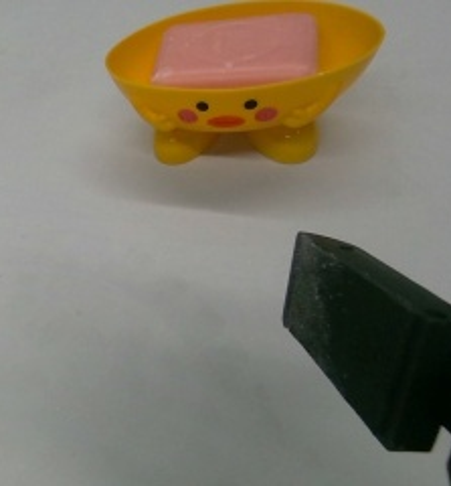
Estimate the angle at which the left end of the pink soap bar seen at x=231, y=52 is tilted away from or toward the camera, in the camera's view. 6° away
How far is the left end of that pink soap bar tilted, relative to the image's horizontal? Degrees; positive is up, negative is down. -3
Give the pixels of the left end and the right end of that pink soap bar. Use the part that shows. x=151, y=56 and x=318, y=48
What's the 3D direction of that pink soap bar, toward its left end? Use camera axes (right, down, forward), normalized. [-0.99, -0.10, 0.08]
